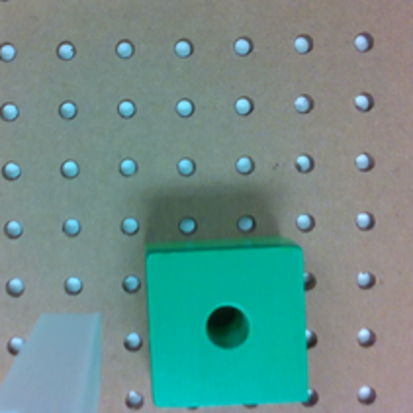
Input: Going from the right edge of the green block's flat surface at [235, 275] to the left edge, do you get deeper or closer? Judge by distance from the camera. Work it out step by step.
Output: Normal (right, down, forward): [0.13, 0.09, -0.99]
Result: closer
